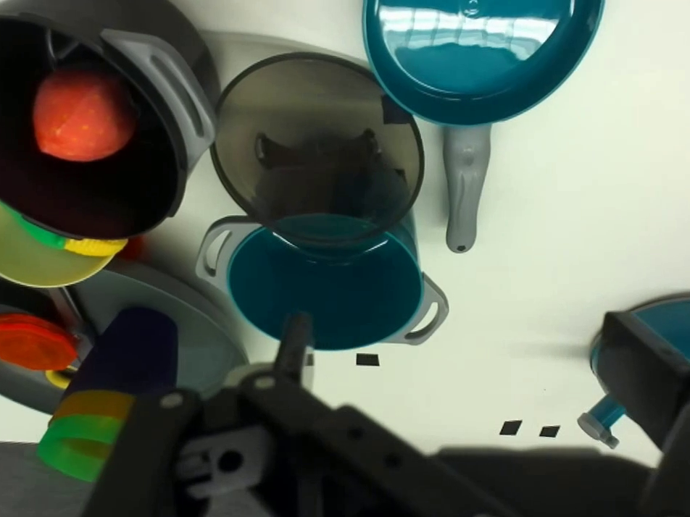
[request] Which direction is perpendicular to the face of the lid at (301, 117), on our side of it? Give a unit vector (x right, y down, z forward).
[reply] x=-0.04, y=0.65, z=-0.76
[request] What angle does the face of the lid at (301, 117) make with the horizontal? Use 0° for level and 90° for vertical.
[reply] 2°
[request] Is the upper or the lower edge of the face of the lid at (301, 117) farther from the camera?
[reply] the lower edge
